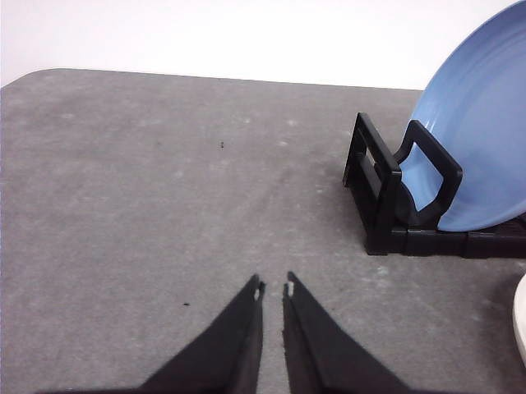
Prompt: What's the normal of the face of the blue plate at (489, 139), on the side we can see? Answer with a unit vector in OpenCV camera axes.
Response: (-0.91, -0.34, -0.24)

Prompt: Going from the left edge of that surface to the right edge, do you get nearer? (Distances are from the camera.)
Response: Yes

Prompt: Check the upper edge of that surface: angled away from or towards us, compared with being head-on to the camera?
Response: Away

